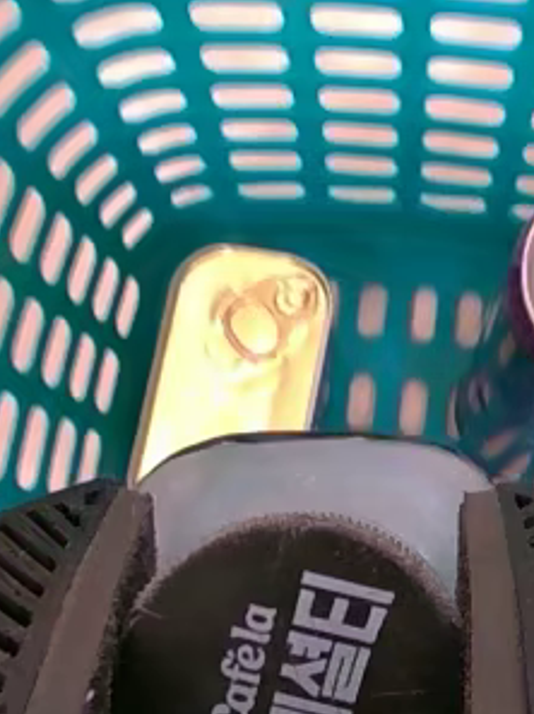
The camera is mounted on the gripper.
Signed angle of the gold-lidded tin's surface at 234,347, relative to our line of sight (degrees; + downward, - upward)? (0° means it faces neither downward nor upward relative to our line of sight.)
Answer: -17
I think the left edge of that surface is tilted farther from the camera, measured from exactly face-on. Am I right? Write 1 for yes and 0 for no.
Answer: 1
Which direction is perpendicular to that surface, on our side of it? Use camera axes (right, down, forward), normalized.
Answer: [-0.12, -0.27, -0.95]
